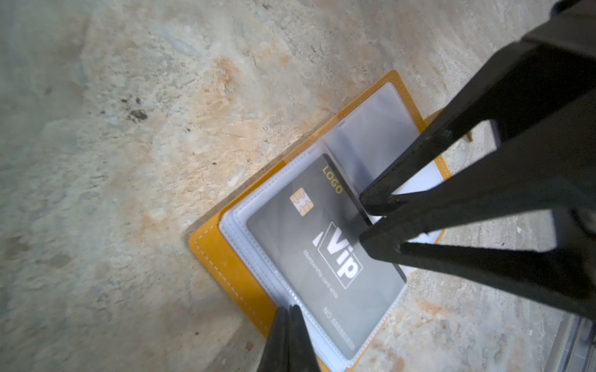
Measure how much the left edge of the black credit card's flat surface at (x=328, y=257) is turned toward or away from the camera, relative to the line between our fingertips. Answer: 19 degrees toward.
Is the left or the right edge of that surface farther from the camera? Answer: Right.
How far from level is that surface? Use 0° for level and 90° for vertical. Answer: 1 degree.
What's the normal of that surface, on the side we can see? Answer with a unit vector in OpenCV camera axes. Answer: x=0.39, y=-0.12, z=-0.91
